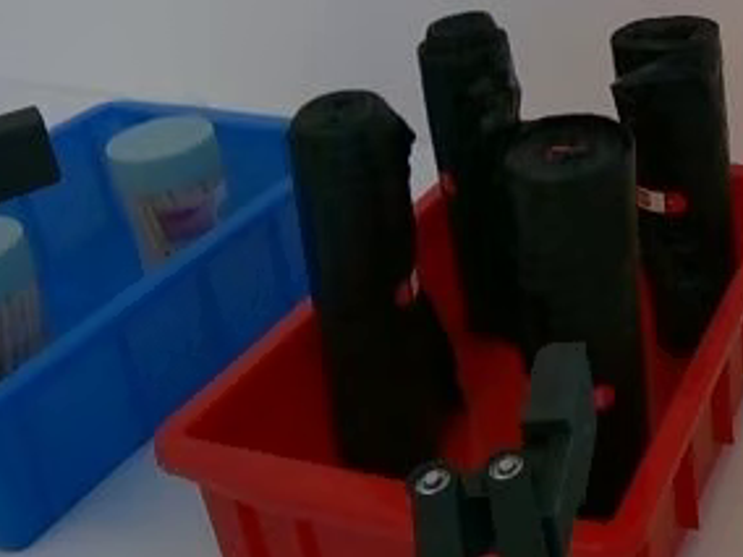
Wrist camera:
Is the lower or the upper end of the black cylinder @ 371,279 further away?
The lower end.
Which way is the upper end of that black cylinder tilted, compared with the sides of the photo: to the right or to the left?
To the left.
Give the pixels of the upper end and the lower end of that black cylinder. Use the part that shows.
337,92 and 407,474
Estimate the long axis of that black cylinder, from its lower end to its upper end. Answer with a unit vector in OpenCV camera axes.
(-0.17, -0.81, -0.56)
